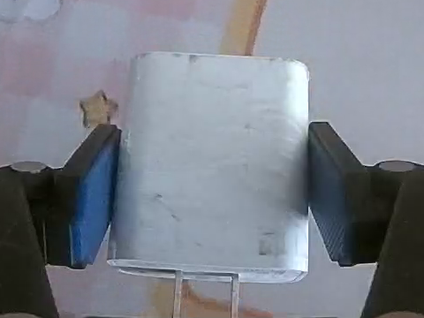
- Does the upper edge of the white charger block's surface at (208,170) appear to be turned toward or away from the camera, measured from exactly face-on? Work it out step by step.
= Normal (right, down, forward): (0.04, -0.33, -0.94)
Result: Away from the camera.
